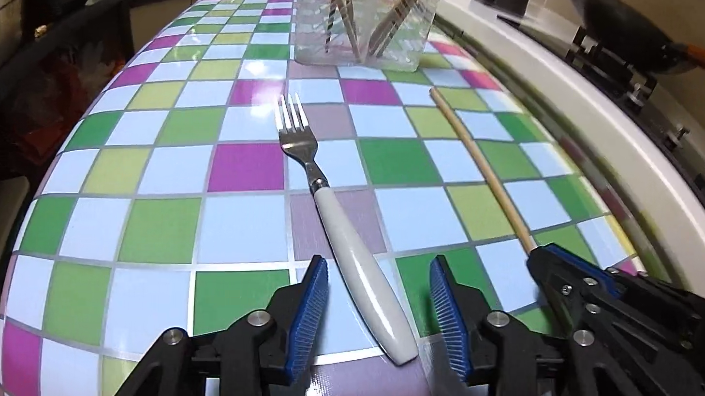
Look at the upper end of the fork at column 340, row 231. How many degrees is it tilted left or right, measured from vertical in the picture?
left by 26 deg
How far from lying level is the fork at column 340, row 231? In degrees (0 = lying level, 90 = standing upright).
5 deg
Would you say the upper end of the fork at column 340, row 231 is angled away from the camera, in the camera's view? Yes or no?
yes
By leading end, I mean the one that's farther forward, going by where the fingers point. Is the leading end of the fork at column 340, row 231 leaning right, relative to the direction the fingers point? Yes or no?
no
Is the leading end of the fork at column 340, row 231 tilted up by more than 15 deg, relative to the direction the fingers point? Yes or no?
yes
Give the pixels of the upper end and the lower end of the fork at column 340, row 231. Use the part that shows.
column 280, row 96 and column 408, row 361
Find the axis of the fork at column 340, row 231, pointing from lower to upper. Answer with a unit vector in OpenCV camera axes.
x=-0.38, y=-0.68, z=0.63
